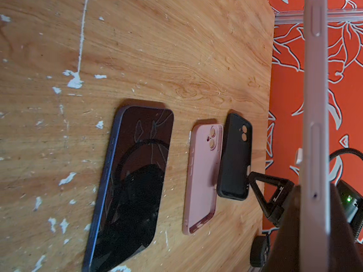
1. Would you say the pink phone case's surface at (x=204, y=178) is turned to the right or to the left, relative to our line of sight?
right
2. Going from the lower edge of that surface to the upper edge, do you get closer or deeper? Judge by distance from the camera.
closer
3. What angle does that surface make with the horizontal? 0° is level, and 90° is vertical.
1°
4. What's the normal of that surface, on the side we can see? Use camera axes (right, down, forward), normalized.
x=0.80, y=0.08, z=-0.60
